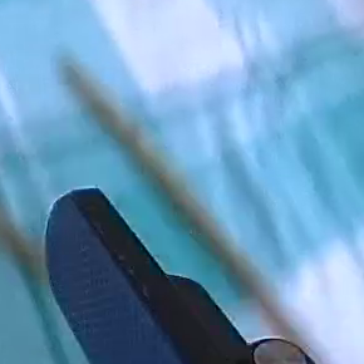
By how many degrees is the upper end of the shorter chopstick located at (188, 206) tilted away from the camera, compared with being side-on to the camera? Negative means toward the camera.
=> -3
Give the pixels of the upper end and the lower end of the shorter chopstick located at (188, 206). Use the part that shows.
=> (59, 60) and (307, 355)
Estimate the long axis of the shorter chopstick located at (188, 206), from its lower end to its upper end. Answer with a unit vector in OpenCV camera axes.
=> x=-0.67, y=-0.74, z=-0.02
